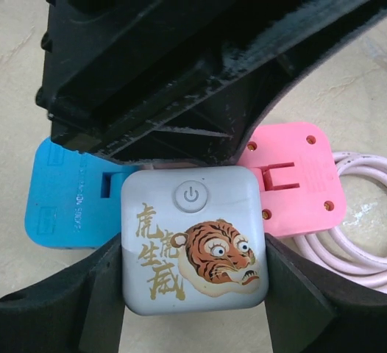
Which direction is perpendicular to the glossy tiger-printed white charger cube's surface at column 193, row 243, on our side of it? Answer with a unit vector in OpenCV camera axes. [0.04, -0.25, -0.97]
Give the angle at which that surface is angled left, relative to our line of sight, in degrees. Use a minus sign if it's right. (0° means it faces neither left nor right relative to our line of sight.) -2
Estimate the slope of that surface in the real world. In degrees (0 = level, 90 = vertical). 1°
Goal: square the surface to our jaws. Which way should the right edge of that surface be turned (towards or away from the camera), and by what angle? Turn it towards the camera by 3°
